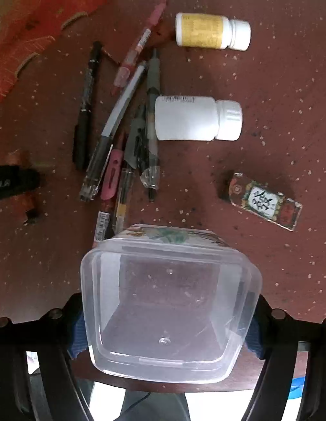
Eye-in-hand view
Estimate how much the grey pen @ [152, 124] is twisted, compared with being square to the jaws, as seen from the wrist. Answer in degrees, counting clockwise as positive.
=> 0
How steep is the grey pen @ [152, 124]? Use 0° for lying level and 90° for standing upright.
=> 1 deg
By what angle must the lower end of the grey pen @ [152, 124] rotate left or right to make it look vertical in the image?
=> turn it right by 1 deg
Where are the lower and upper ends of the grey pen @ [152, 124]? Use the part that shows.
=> [152, 201] and [154, 48]
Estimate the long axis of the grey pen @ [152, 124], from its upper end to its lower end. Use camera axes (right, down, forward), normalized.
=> (0.00, 1.00, 0.10)
